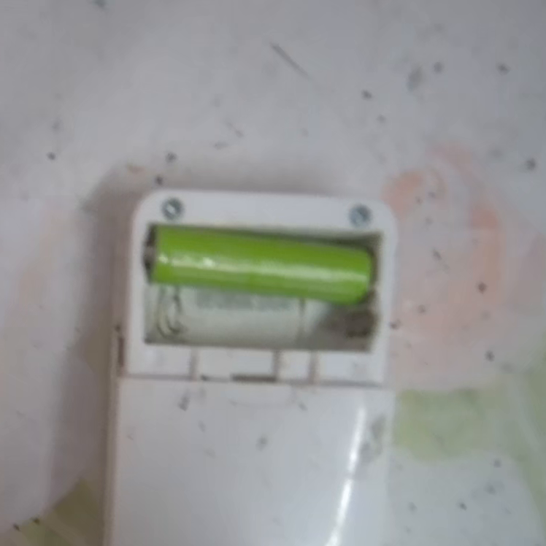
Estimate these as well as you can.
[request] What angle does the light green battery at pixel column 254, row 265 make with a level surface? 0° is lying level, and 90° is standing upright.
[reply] 0 deg
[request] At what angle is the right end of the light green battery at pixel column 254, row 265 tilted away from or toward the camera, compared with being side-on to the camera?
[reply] Away by 20 deg
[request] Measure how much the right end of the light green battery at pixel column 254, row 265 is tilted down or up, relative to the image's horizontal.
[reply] Down by 7 deg
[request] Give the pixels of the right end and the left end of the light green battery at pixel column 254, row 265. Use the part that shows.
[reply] column 372, row 280 and column 150, row 251
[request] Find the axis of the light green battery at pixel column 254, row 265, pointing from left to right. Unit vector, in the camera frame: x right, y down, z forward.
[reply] (0.92, 0.17, 0.36)
